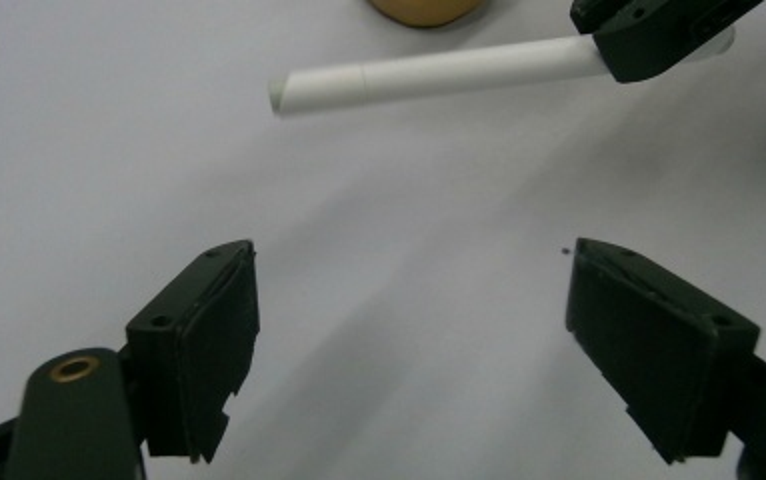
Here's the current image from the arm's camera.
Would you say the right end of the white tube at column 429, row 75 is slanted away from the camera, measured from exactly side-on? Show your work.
Ends: right column 610, row 52; left column 270, row 96
Axis, left to right (right, down, forward): x=0.98, y=-0.16, z=0.12
Result: yes
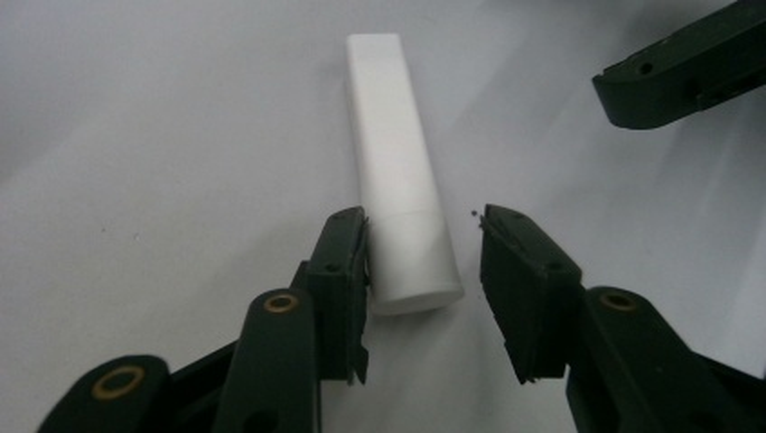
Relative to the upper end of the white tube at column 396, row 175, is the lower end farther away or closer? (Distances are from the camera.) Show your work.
Ends: lower column 419, row 310; upper column 371, row 31
Axis, upper to lower (right, down, forward): x=0.13, y=0.90, z=-0.41
Result: closer
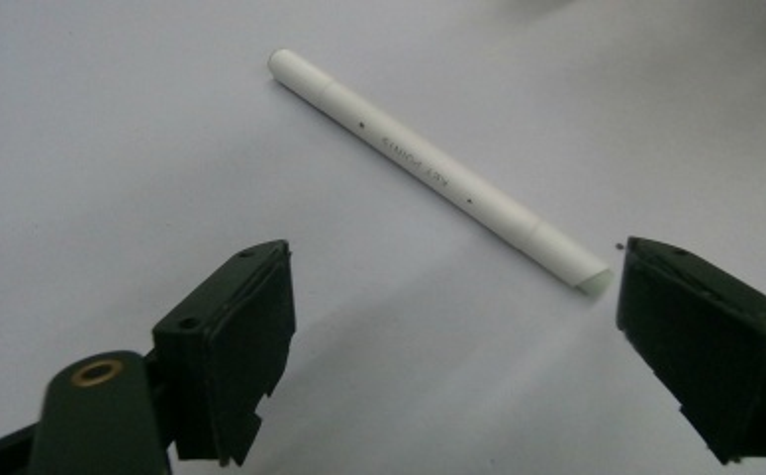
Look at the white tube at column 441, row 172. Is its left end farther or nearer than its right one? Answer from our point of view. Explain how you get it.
Ends: left column 271, row 55; right column 606, row 286
Axis, right to left (right, down, forward): x=-0.77, y=-0.58, z=0.26
Result: farther
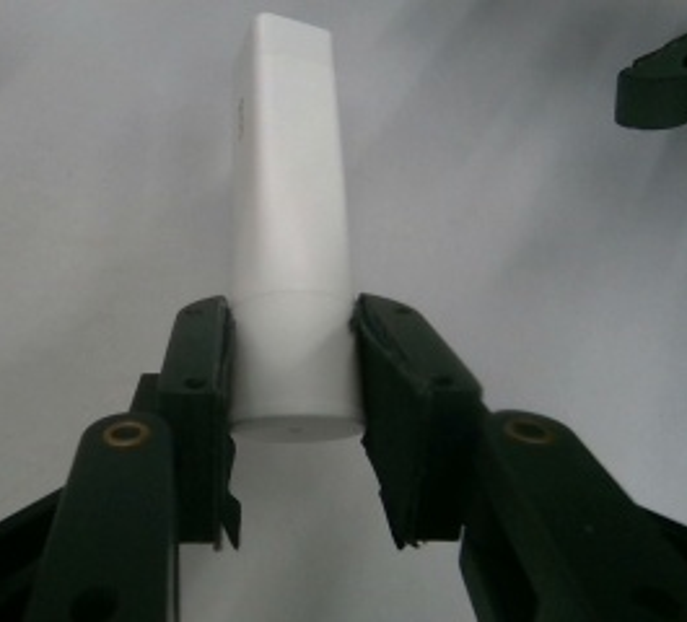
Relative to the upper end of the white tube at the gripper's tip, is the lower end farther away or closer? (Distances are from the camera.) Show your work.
Ends: lower column 300, row 439; upper column 281, row 12
Axis, upper to lower (right, down, forward): x=0.07, y=0.93, z=-0.37
Result: closer
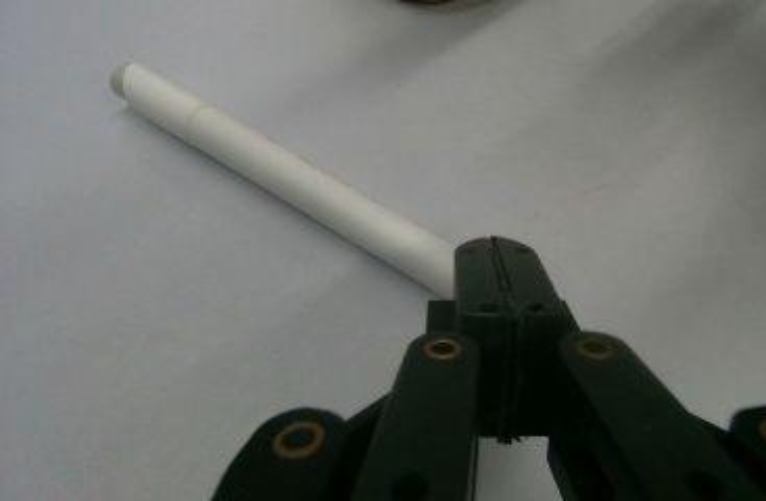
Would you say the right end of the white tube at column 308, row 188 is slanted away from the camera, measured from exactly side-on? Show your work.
Ends: right column 460, row 281; left column 114, row 71
Axis, left to right (right, down, forward): x=0.83, y=0.51, z=-0.22
Result: no
